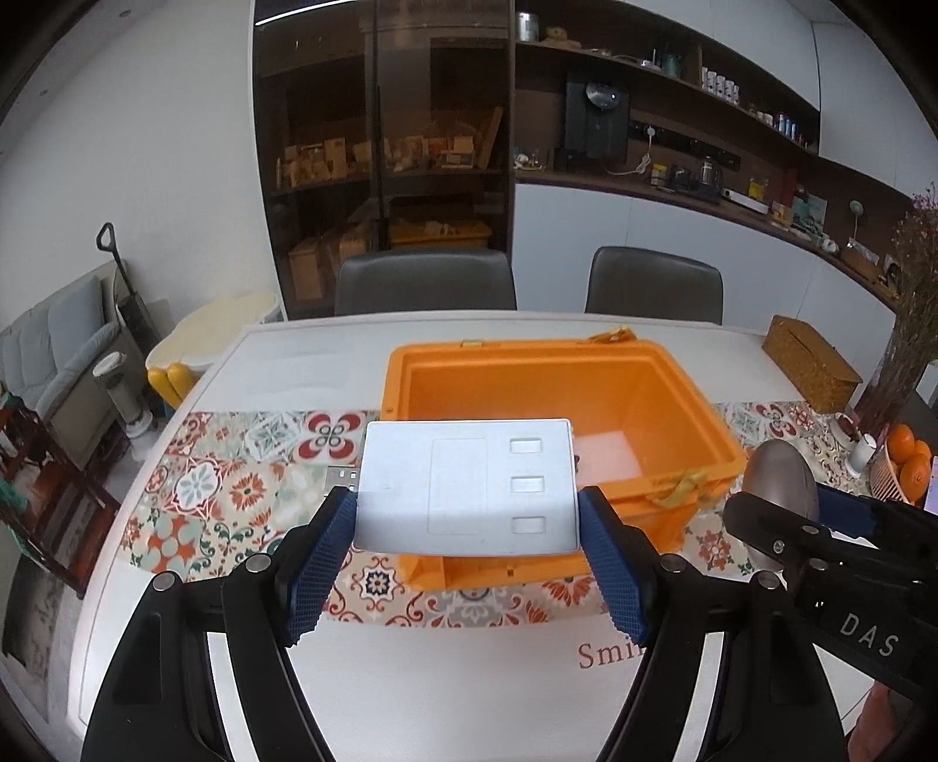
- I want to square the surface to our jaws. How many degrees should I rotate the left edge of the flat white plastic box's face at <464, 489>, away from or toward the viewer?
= turn it 4° toward the viewer
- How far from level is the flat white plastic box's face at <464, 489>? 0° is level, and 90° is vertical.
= 23°
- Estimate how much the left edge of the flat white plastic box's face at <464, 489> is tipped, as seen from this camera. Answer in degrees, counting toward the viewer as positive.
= -4
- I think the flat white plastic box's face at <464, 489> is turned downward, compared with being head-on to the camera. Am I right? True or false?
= false
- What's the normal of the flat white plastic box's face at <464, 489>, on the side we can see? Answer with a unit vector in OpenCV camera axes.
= (-0.05, -0.50, -0.87)
